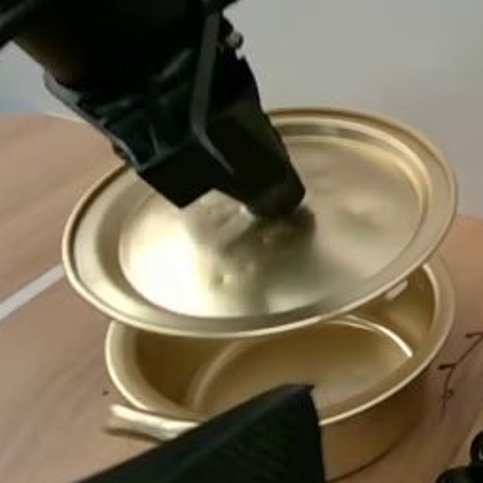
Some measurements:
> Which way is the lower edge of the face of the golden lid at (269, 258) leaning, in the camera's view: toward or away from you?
Toward
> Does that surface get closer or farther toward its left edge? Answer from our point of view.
Farther
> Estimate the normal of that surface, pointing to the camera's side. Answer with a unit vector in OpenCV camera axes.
(-0.19, -0.74, -0.65)
